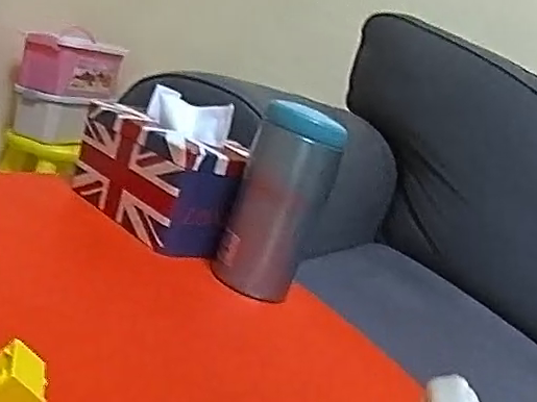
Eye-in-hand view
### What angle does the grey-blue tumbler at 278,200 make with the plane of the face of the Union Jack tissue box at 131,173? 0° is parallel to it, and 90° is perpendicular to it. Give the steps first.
Ends: upper 312,107; lower 243,293
Axis, lower to upper (right, down, forward): x=0.35, y=-0.91, z=-0.20
Other normal: x=-0.68, y=-0.09, z=-0.72
Result: 1°

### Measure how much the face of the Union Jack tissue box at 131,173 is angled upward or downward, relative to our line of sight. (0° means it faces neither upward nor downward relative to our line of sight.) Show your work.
Normal (right, down, forward): x=-0.68, y=-0.09, z=-0.72
Result: up by 6°

